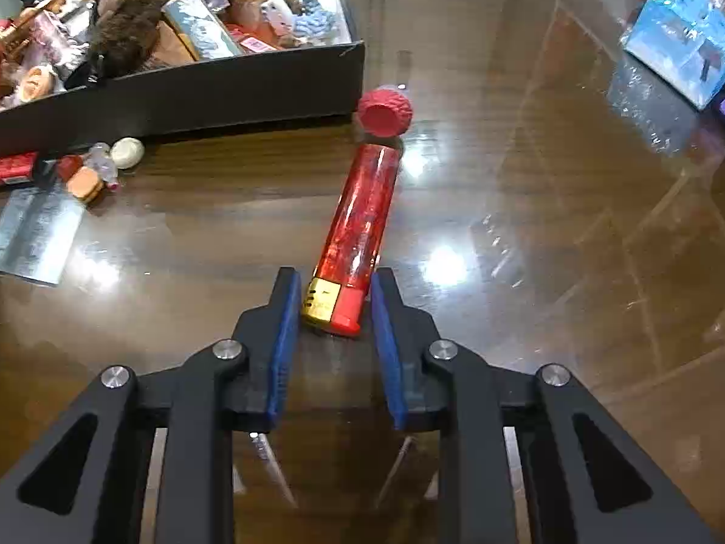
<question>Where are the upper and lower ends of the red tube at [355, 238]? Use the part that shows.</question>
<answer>[383, 145] and [325, 330]</answer>
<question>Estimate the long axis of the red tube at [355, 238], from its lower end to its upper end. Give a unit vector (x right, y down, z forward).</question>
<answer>x=0.27, y=-0.92, z=0.29</answer>
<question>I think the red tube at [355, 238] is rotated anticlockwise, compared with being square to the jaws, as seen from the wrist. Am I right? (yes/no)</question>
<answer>no</answer>
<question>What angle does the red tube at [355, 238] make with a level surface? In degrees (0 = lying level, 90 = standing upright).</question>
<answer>7 deg</answer>
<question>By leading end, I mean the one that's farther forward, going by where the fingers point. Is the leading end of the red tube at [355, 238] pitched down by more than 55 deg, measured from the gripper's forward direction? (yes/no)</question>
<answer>no</answer>
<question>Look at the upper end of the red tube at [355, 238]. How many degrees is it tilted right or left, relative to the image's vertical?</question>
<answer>18 deg right</answer>
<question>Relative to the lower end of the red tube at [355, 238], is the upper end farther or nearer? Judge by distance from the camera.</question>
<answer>farther</answer>
